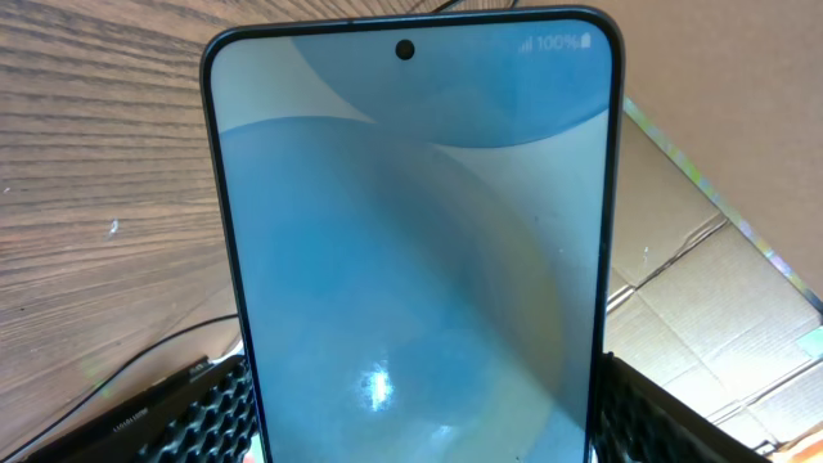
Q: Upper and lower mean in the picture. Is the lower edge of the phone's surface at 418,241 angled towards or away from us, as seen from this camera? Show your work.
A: Normal (right, down, forward): (-0.04, 0.31, -0.95)
Result: away from us
